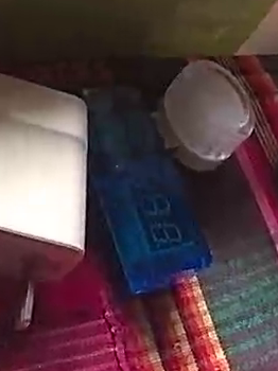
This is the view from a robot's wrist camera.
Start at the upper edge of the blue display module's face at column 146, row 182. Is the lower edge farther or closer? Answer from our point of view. Closer.
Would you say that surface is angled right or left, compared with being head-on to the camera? Right.
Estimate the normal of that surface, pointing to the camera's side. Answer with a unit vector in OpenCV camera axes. (0.55, -0.50, -0.66)
